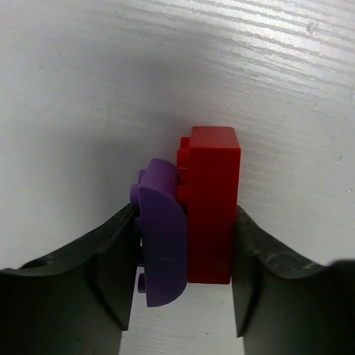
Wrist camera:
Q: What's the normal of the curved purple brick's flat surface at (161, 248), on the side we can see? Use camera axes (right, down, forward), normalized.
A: x=-0.08, y=0.39, z=-0.92
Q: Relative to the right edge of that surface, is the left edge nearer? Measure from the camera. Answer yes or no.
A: no
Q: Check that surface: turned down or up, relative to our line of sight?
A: down
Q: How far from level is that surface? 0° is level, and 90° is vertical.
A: 1 degree
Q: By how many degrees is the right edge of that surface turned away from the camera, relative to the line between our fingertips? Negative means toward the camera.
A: -1
